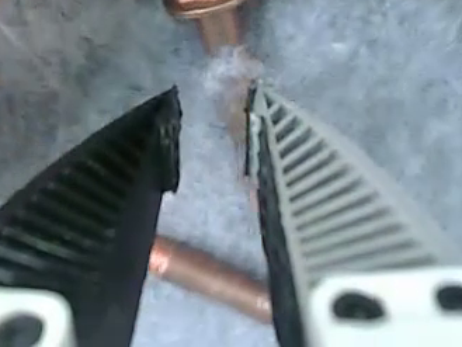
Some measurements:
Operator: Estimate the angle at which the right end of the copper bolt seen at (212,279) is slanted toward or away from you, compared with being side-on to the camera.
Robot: 7 degrees away from me.
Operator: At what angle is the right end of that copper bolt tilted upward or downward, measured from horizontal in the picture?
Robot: 25 degrees downward.
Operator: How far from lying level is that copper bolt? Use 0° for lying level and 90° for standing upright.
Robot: 6 degrees.
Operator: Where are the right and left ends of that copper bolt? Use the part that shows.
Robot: (275,308) and (151,251)
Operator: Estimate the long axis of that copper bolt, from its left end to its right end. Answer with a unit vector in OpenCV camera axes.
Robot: [0.92, 0.39, 0.09]
